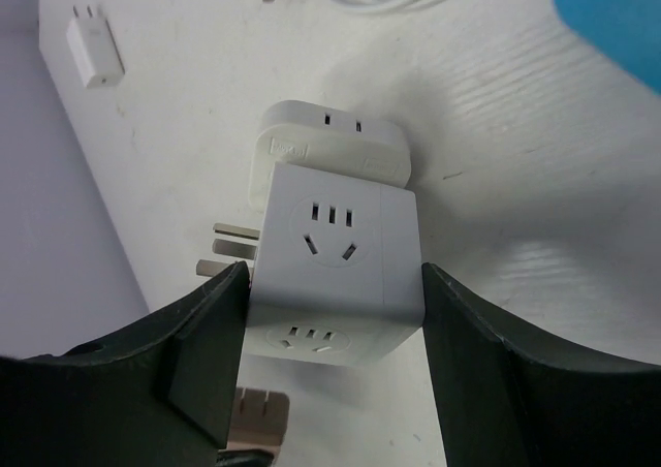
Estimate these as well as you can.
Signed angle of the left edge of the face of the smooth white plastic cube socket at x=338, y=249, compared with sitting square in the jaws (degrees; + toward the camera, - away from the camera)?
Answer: 15
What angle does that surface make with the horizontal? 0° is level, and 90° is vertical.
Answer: 82 degrees
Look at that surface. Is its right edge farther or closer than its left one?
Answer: farther
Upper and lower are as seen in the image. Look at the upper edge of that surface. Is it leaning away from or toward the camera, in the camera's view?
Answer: away
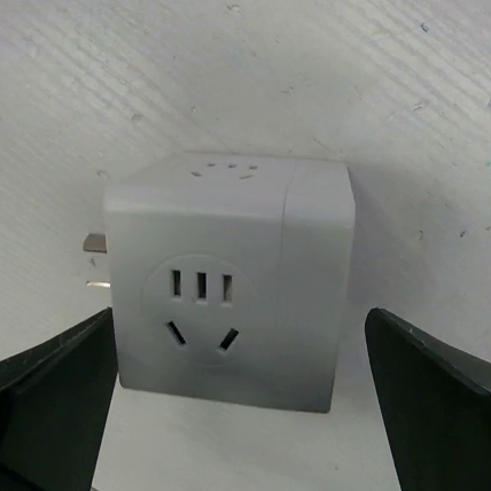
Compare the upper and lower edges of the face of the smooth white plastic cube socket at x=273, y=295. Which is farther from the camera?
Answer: lower
